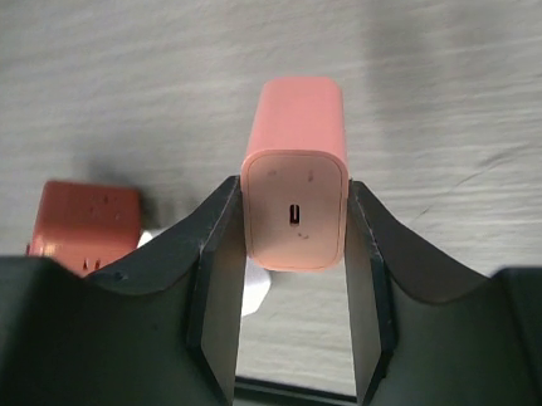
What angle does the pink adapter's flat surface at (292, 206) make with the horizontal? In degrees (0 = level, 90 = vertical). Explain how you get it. Normal (right, down, forward): (-0.13, 0.56, -0.82)
Up: (-0.45, 0.36, -0.82)
Result: 22°
